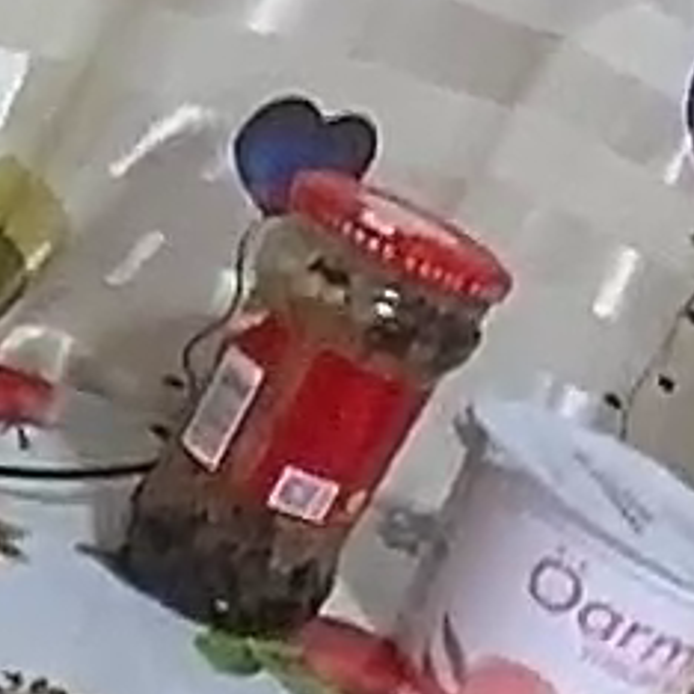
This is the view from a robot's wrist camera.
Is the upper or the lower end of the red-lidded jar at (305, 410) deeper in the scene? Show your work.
Ends: lower (202, 621); upper (410, 203)
Axis, upper to lower (right, down, forward): [-0.42, 0.87, 0.24]
Result: Lower
